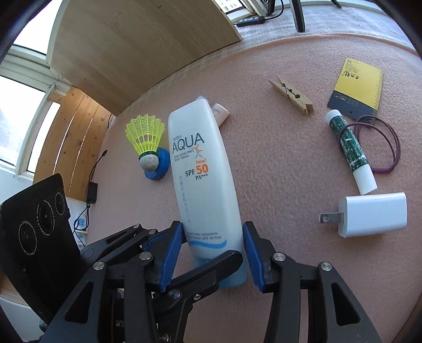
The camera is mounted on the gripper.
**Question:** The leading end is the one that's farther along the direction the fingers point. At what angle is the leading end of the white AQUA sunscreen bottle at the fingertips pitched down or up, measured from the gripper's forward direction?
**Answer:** Up by 73°.

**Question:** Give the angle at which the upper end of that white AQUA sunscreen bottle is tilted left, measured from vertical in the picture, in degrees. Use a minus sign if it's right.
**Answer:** 11

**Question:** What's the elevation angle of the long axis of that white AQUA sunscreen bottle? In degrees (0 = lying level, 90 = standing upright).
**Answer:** 18°.

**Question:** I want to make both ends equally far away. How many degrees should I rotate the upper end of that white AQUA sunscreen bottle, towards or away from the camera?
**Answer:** Turn it towards the camera by 5°.

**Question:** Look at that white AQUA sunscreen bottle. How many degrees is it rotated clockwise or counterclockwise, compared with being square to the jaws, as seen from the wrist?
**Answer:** Counterclockwise by 12°.

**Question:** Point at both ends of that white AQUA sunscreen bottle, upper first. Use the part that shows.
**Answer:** (187, 101) and (218, 261)

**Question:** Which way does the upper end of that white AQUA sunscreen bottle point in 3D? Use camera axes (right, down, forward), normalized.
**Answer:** (-0.19, -0.97, 0.11)

